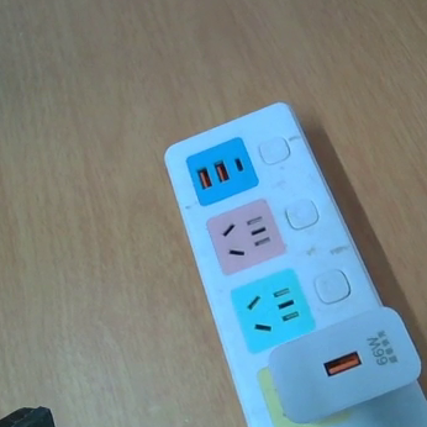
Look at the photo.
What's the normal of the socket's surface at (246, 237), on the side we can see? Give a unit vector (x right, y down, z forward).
[-0.27, -0.43, -0.86]
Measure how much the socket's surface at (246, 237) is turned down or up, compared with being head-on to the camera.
up by 23°
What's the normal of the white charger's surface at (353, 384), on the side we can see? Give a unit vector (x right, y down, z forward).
[-0.29, -0.41, -0.87]
